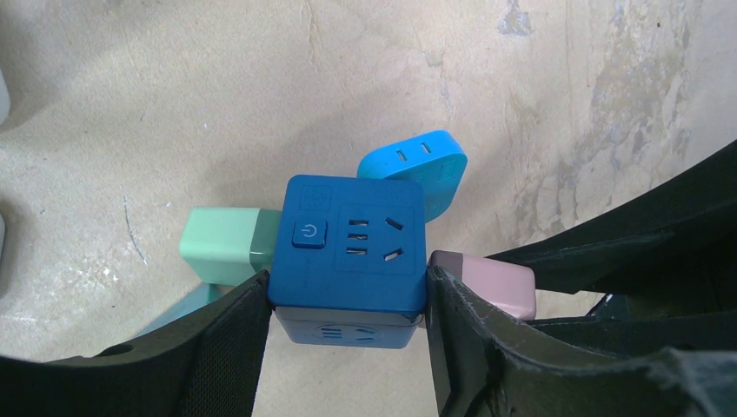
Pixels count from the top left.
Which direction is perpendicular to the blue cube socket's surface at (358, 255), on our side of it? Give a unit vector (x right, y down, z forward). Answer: (0.06, -0.50, -0.86)
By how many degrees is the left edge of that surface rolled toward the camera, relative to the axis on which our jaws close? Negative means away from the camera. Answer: 3
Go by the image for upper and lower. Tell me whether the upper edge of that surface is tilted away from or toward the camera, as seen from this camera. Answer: Away
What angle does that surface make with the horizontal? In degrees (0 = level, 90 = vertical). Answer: 40°
